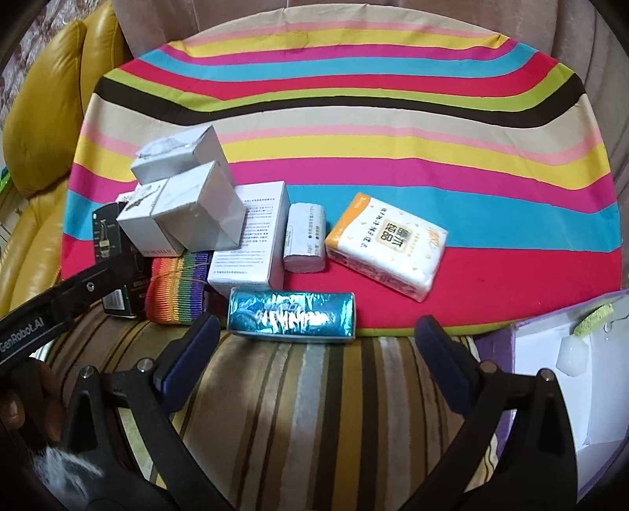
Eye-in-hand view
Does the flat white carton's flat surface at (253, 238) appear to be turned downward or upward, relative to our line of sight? Upward
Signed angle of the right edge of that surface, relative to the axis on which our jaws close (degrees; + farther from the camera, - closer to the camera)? -5
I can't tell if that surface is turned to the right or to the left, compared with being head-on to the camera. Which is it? To the left
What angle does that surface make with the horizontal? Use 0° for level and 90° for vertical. 1°
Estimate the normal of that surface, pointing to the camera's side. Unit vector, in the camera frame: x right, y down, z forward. (-0.10, -0.50, -0.86)
